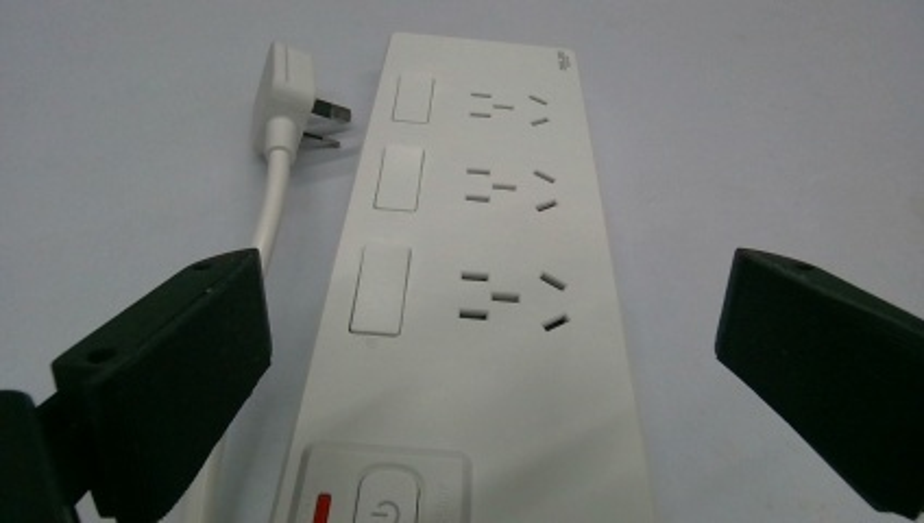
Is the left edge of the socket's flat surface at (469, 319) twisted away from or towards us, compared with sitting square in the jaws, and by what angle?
towards by 5 degrees
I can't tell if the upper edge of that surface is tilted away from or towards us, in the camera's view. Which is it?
away
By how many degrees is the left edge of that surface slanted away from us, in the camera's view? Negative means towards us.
-7
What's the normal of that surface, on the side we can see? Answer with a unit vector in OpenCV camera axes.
(0.09, -0.58, -0.81)
